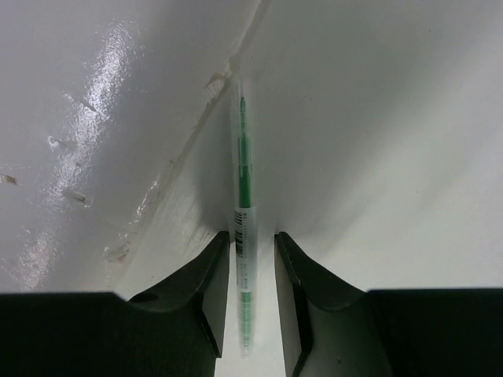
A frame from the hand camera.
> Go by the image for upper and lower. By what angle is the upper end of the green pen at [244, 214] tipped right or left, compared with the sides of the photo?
left by 2°
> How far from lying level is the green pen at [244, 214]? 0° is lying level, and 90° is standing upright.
4°
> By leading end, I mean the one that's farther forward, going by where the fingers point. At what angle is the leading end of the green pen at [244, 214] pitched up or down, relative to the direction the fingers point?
up by 64°
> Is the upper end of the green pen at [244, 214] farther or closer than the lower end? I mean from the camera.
closer
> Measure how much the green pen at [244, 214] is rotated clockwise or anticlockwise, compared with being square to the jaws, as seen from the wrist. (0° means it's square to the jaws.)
anticlockwise by 1°
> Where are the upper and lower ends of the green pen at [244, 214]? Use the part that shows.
[239, 80] and [249, 355]
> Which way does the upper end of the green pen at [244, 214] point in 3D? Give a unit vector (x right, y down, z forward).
[-0.02, -0.93, -0.38]
